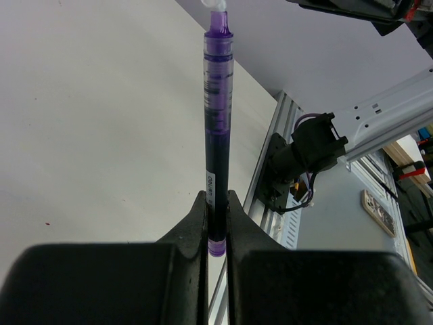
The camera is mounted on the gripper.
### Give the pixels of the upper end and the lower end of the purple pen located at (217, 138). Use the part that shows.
(218, 11) and (217, 256)

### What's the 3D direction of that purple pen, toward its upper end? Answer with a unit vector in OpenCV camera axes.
[0.00, -0.82, -0.57]

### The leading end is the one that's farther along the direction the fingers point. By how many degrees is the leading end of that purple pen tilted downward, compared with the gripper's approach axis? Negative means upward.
-74

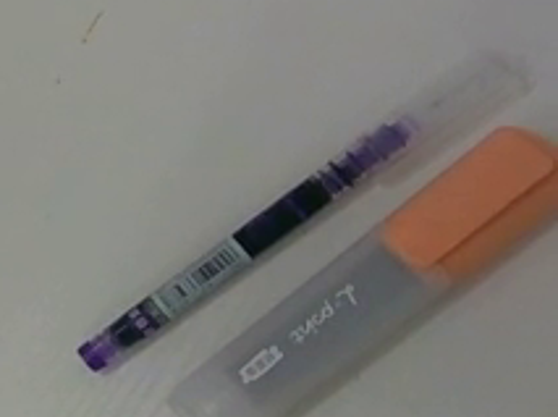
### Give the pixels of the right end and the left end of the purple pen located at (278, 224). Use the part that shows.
(507, 62) and (84, 361)

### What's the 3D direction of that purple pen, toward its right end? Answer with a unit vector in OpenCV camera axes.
[0.77, -0.62, 0.13]

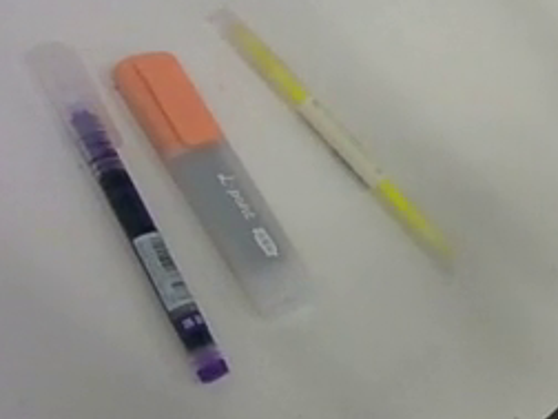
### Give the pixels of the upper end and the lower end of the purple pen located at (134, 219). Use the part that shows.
(44, 45) and (217, 379)

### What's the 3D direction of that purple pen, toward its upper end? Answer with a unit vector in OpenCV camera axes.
[-0.41, -0.84, 0.35]

